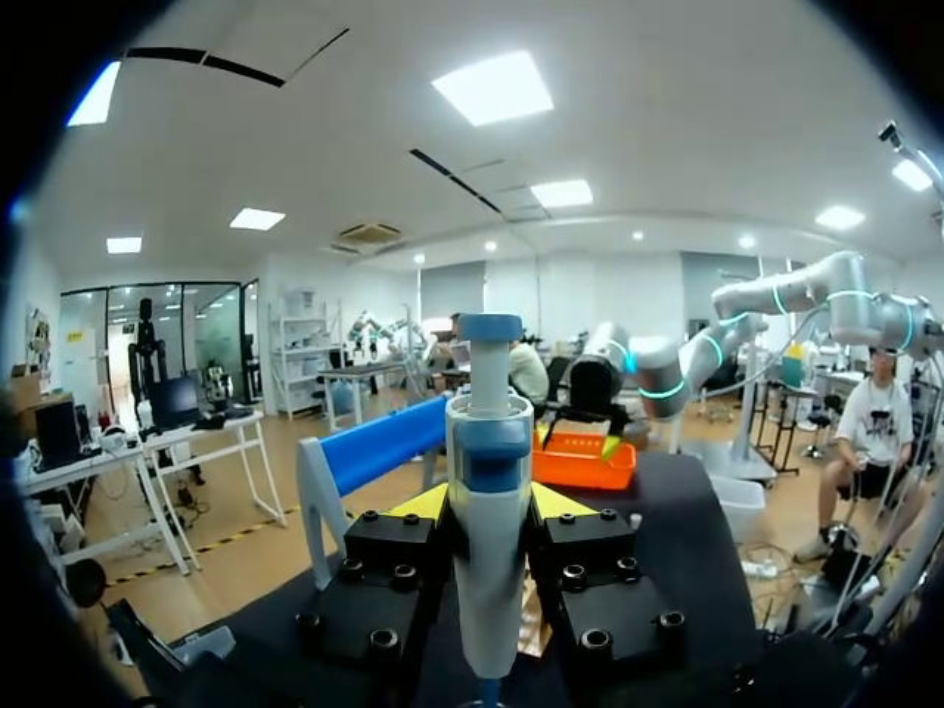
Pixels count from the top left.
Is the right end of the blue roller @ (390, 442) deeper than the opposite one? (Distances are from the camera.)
Yes
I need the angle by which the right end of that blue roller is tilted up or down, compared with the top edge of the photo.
26 deg up
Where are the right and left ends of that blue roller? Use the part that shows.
(452, 412) and (328, 472)
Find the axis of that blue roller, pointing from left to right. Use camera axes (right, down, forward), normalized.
(0.48, -0.11, 0.87)
